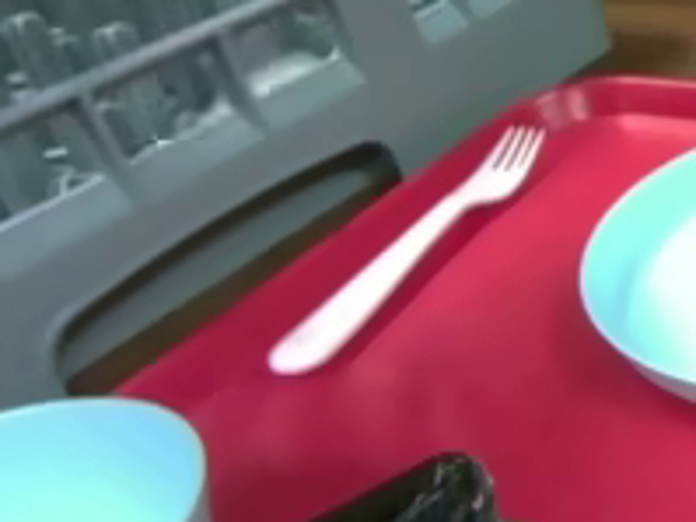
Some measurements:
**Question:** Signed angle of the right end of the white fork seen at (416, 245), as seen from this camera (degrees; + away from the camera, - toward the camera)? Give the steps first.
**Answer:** Ends: right (540, 131); left (277, 372)
Axis, left to right (right, down, forward): x=0.57, y=-0.56, z=0.60
Result: 40

